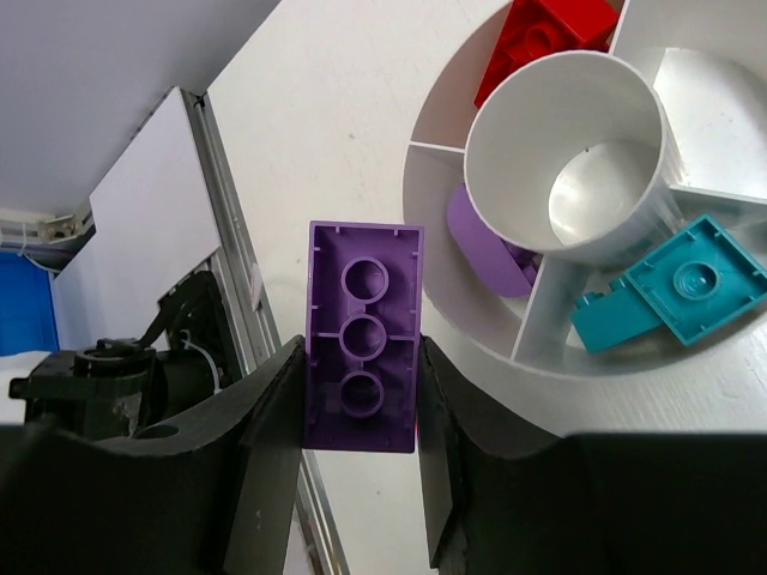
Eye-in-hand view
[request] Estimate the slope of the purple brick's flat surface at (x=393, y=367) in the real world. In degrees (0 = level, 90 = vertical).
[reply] 36°
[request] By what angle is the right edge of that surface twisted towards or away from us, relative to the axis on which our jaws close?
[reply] 0°
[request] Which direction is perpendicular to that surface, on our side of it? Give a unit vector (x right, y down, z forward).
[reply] x=0.00, y=-0.07, z=-1.00
